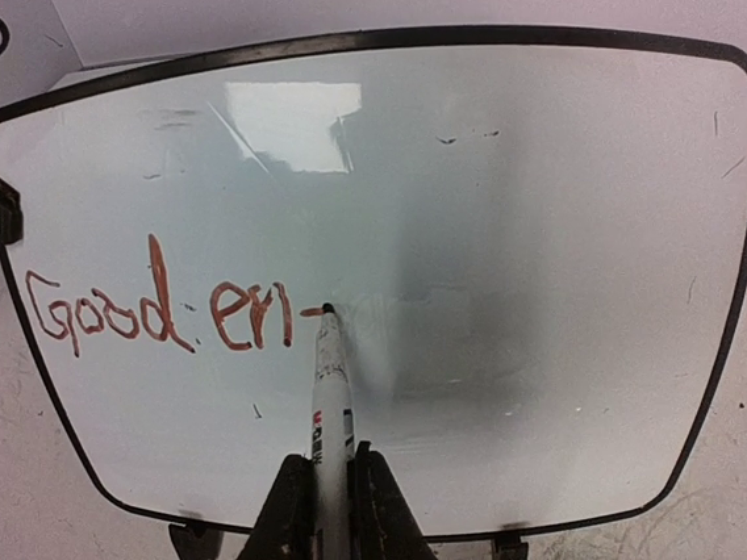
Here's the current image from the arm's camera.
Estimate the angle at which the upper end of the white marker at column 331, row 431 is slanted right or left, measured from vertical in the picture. 0 degrees
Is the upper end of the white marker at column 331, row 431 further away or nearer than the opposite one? further away
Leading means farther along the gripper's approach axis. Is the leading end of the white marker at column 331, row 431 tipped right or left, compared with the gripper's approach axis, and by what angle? 0 degrees
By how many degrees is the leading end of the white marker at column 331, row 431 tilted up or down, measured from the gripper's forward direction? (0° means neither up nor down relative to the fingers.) down by 4 degrees
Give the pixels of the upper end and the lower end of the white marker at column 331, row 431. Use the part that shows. column 330, row 304 and column 332, row 559
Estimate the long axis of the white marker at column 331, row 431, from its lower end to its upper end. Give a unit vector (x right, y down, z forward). x=-0.09, y=-0.45, z=0.89
